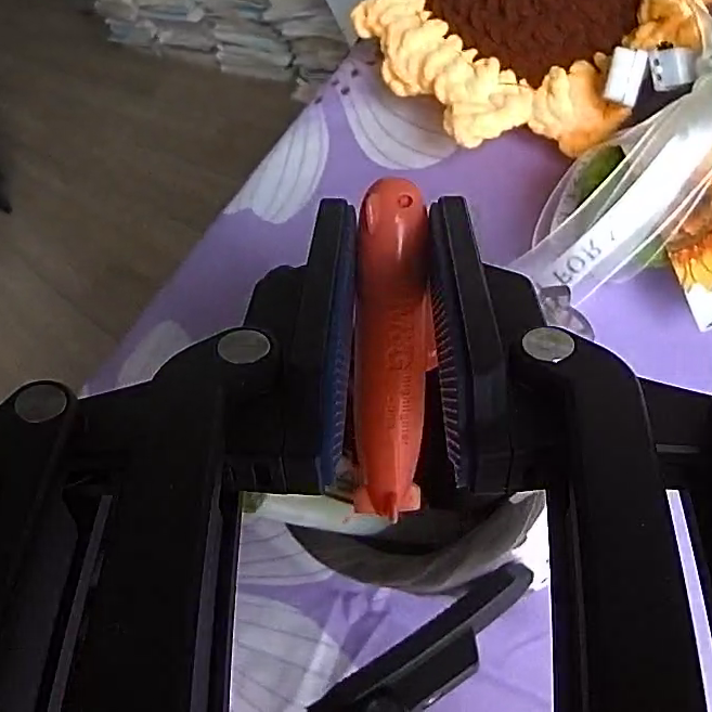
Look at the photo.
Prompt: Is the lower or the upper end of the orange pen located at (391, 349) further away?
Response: the lower end

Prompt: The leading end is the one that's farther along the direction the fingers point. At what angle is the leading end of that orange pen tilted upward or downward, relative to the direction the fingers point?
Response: upward by 69°

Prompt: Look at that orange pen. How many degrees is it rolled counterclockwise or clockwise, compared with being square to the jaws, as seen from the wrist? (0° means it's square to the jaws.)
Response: clockwise by 2°

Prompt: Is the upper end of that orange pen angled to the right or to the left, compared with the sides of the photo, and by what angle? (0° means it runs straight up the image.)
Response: to the right by 2°

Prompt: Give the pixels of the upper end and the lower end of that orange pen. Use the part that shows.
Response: (397, 178) and (384, 518)

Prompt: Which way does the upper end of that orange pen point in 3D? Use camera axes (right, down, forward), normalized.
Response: (0.03, -0.93, -0.36)

